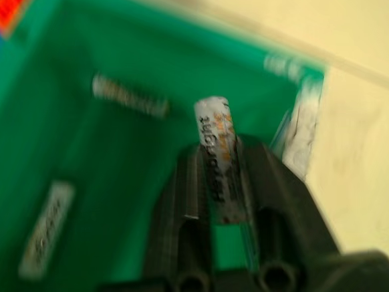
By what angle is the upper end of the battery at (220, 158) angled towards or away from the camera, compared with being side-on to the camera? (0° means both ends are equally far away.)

0°

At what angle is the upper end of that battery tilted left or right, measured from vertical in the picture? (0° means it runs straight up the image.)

left by 8°

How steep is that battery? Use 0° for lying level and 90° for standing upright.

3°

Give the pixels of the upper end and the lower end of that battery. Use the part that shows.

(211, 96) and (230, 223)

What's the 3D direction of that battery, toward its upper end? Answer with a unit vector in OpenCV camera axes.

(-0.13, -0.99, 0.06)

